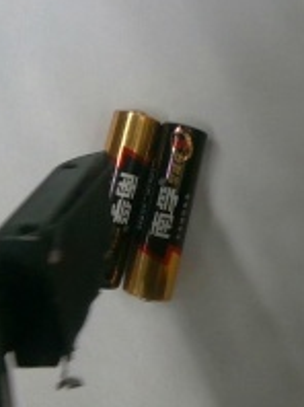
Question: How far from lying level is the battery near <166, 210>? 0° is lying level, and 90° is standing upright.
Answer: 1°

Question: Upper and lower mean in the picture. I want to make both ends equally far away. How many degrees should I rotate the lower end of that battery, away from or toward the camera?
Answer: Turn it 2° toward the camera

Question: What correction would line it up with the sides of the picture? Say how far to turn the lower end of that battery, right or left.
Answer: Turn it 12° right

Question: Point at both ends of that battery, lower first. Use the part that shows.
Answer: <147, 299> and <184, 124>

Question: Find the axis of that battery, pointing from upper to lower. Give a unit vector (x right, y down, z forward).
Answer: [-0.21, 0.98, 0.03]

